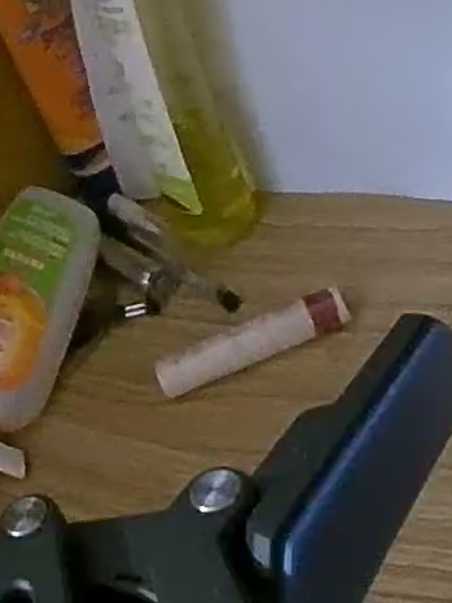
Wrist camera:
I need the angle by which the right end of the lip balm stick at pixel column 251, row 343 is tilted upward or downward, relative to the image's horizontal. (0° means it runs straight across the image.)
24° up.
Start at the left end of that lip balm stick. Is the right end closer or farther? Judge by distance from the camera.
Closer.
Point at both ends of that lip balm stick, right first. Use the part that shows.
column 346, row 301 and column 157, row 385
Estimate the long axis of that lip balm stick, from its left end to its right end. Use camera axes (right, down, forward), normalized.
[0.90, -0.39, -0.19]
